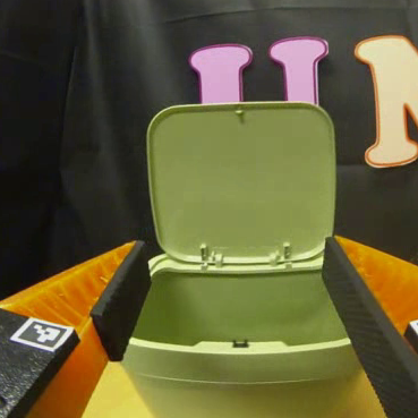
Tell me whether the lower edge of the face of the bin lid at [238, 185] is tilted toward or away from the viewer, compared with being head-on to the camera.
Away
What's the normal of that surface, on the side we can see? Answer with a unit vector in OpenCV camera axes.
[-0.10, 0.38, -0.92]
